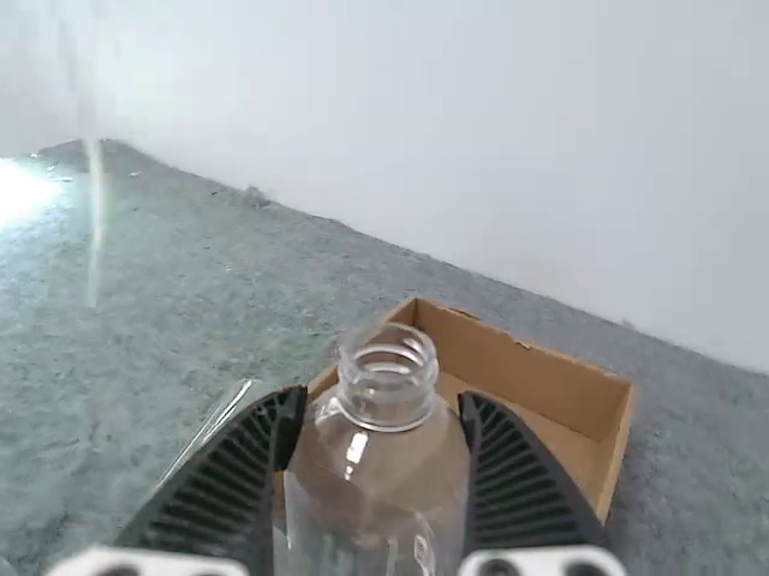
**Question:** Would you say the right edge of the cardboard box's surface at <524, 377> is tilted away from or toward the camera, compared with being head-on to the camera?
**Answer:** toward

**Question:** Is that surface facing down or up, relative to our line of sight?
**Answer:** down

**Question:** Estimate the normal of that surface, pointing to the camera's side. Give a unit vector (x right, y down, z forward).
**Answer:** x=-0.49, y=0.41, z=-0.77

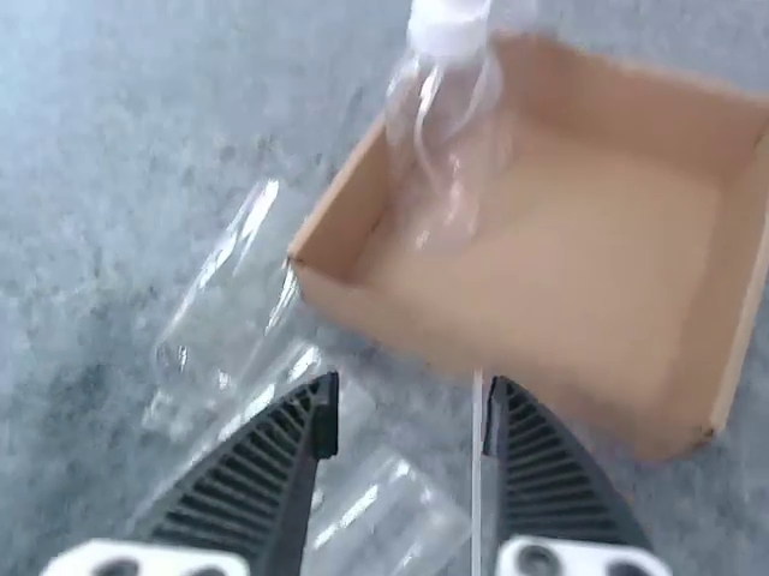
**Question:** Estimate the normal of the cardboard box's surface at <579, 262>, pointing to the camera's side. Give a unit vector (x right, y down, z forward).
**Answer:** x=-0.07, y=-0.47, z=-0.88

